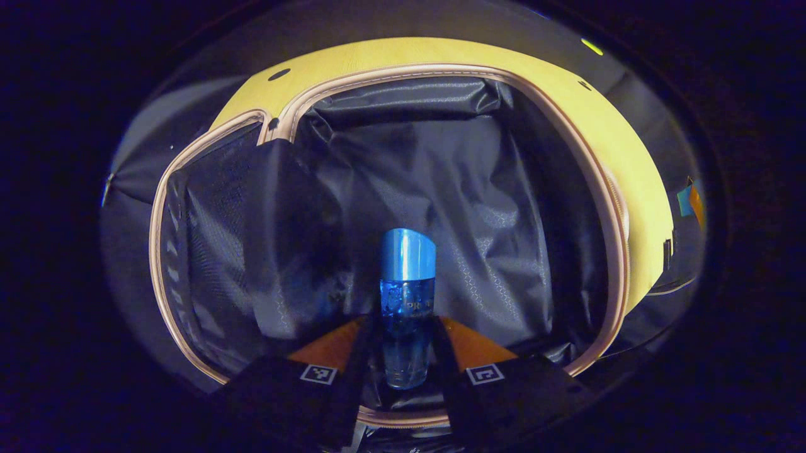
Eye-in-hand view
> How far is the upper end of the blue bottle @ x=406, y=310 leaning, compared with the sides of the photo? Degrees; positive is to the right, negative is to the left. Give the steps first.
Ends: upper x=410, y=228; lower x=402, y=389
Result: 3
